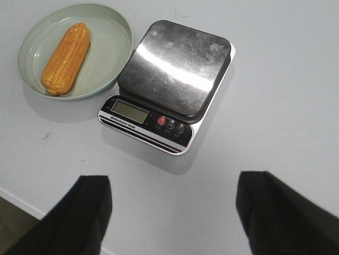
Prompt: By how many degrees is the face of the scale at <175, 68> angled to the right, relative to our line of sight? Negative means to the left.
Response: -5

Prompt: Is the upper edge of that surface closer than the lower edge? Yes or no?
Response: No.

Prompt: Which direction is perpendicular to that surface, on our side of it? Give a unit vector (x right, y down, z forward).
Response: (-0.09, -0.40, -0.91)

